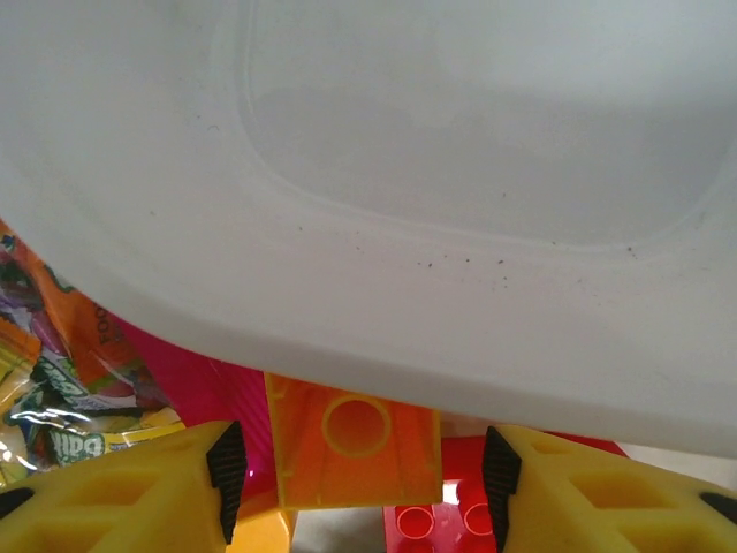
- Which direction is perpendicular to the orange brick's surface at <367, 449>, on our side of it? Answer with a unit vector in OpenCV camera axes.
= x=0.01, y=0.03, z=-1.00
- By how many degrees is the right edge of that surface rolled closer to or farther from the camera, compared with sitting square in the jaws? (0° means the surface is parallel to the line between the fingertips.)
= 0 degrees.
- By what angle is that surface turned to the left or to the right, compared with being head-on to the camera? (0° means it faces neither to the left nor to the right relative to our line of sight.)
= 0 degrees.
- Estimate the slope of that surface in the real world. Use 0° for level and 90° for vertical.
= 10 degrees.
